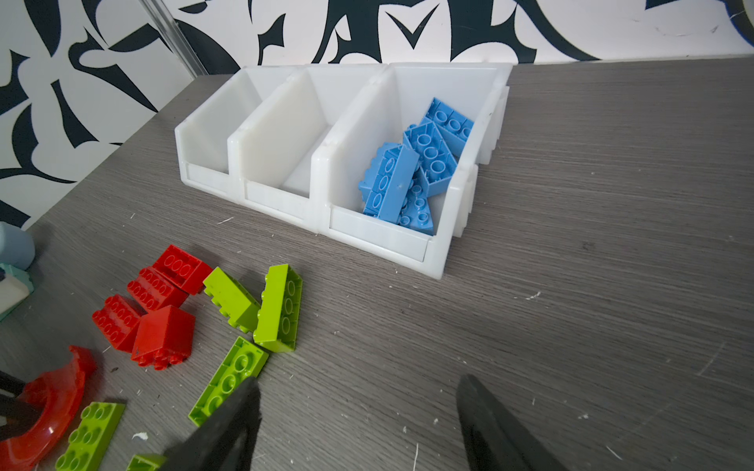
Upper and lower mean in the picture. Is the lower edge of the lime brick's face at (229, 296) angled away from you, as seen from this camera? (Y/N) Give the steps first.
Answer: Normal (right, down, forward): [-0.24, -0.53, -0.81]
Result: N
